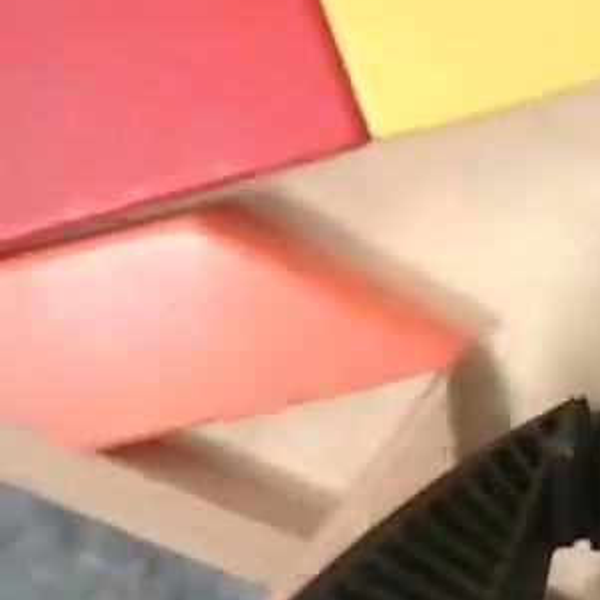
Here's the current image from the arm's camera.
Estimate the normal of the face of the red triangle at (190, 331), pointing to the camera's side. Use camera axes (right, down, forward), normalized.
x=-0.33, y=0.31, z=-0.89
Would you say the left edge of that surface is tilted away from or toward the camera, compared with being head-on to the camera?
away
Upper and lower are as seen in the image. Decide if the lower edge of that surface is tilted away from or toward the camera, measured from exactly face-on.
away
